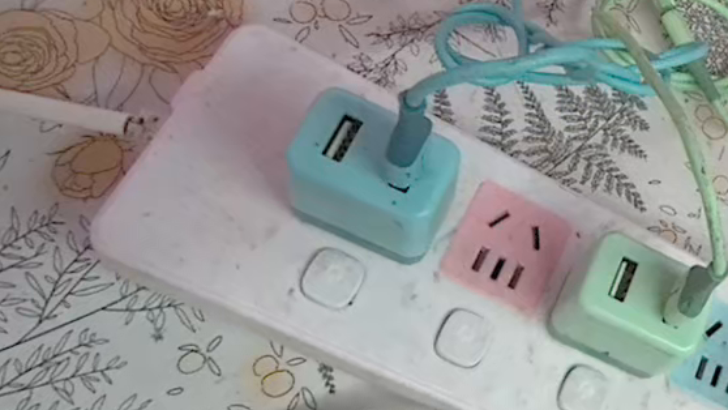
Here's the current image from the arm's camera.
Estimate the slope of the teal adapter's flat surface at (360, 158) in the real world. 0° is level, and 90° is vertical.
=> 2°
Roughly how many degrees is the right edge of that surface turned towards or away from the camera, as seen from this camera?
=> away by 1°
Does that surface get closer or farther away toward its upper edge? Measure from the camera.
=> farther away
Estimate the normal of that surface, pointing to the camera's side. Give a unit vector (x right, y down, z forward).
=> x=0.02, y=-0.31, z=-0.95
